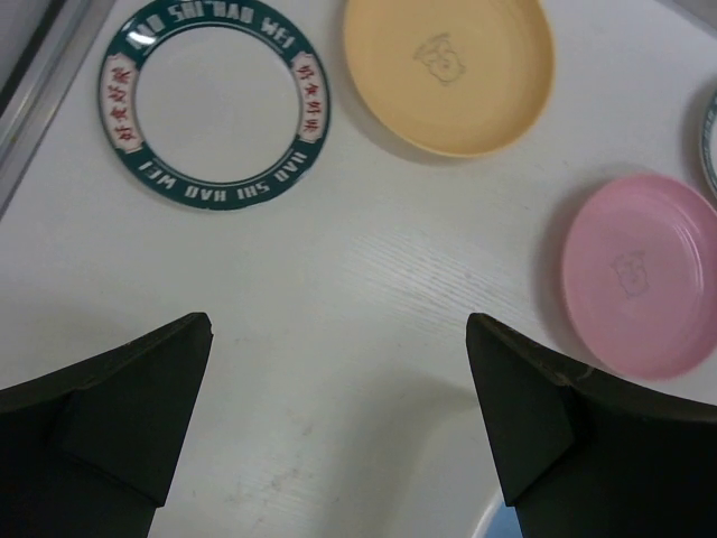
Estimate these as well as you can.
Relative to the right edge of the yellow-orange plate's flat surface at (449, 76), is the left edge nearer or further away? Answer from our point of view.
Nearer

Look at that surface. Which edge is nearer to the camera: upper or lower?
Lower

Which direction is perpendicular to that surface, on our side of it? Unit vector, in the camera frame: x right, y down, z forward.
x=0.20, y=-0.07, z=-0.98

